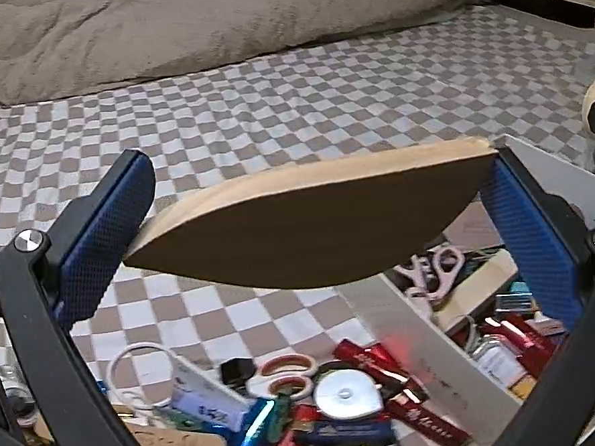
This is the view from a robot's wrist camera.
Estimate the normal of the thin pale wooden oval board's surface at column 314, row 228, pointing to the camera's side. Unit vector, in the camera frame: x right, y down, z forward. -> (0.15, 0.73, -0.67)
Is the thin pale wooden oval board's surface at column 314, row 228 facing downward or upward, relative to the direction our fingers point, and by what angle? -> 7° downward
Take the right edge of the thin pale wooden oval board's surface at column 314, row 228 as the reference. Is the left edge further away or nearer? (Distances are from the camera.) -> Nearer
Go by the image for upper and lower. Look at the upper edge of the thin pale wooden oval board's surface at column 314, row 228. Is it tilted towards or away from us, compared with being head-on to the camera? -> Towards us
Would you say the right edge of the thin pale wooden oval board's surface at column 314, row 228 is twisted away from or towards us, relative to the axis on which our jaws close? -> Away from us
